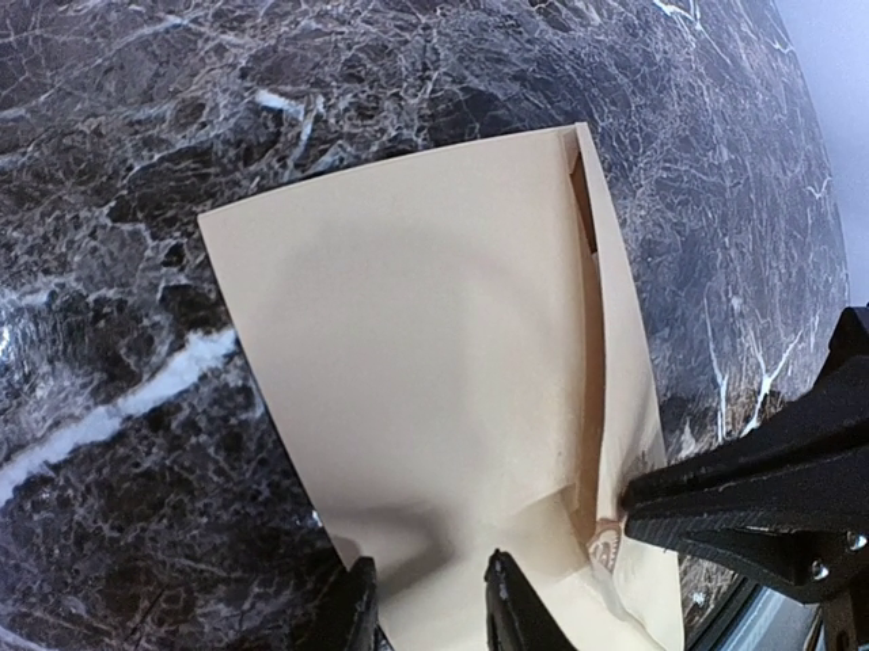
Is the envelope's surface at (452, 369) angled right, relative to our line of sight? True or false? true
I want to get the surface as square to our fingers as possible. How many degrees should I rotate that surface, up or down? turn it down by 25 degrees
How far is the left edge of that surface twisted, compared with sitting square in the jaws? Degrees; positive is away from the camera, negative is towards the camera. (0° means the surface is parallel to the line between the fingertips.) -30
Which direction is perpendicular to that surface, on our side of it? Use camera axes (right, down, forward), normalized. (0.50, -0.04, -0.86)
